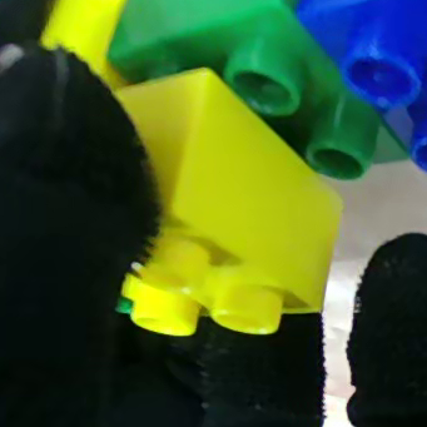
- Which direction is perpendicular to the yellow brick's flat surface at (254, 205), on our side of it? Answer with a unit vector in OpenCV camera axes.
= (0.72, -0.01, -0.69)
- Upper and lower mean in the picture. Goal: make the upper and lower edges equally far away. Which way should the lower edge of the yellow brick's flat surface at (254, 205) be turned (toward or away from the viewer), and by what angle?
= turn it away from the viewer by 1 degree
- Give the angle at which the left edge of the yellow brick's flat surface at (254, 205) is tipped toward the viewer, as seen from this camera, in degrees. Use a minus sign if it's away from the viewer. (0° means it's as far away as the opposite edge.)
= 49
